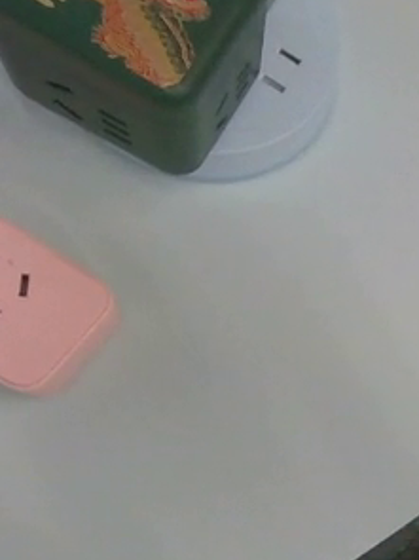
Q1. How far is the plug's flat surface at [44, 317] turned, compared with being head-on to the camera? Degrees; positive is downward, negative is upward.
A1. -11

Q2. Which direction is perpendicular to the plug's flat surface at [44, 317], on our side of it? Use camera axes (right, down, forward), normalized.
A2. [-0.03, -0.23, -0.97]

